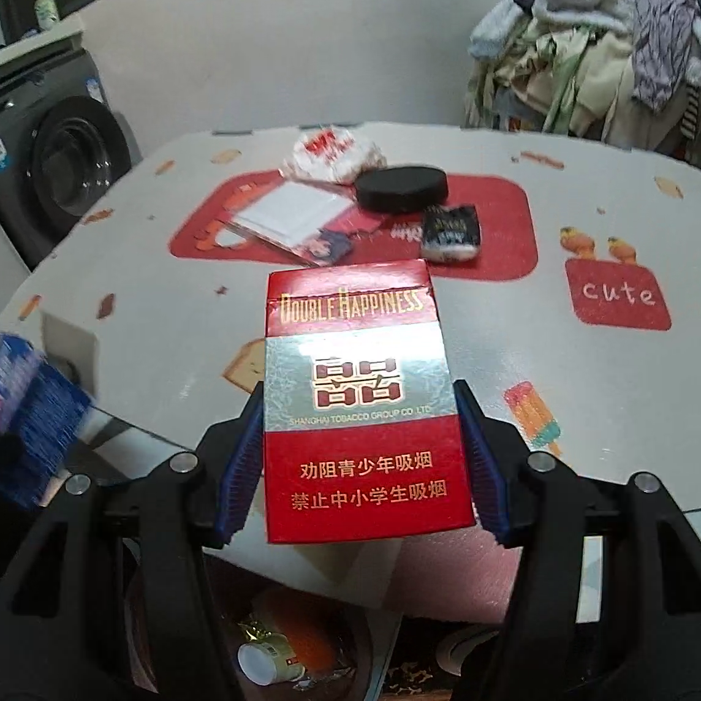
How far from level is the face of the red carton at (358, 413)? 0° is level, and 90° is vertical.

14 degrees

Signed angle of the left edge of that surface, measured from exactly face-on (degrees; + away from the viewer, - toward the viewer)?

3

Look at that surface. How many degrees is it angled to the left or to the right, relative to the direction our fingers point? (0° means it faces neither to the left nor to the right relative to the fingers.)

left by 4 degrees

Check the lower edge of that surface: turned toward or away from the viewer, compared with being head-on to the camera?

toward

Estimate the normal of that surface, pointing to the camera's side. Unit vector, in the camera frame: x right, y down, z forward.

[-0.07, -0.38, -0.92]

